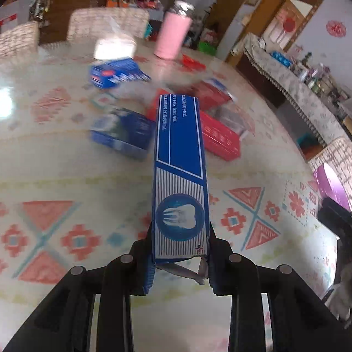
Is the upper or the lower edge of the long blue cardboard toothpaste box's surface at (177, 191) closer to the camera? lower
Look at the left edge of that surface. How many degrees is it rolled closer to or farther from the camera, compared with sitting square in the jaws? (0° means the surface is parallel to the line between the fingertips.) 2 deg closer
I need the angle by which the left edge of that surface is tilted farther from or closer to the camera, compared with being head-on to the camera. 2 deg closer
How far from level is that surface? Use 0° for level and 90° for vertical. 19 deg
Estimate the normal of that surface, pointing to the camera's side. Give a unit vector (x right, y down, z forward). (0.02, -0.39, -0.92)
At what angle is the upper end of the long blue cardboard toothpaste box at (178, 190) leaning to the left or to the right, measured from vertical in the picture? 1 deg left
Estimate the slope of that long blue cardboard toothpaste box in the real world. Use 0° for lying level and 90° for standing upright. 10 deg
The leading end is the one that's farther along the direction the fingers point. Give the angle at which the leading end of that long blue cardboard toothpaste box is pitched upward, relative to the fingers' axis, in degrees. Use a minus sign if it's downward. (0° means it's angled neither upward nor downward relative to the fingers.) 55
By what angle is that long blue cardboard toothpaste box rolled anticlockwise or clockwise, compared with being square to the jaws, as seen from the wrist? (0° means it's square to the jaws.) 1 deg anticlockwise
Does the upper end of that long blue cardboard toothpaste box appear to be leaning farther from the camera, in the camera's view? yep
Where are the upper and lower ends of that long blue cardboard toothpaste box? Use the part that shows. (177, 94) and (180, 286)
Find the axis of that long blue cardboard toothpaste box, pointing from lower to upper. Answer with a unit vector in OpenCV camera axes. (-0.01, -0.93, 0.38)
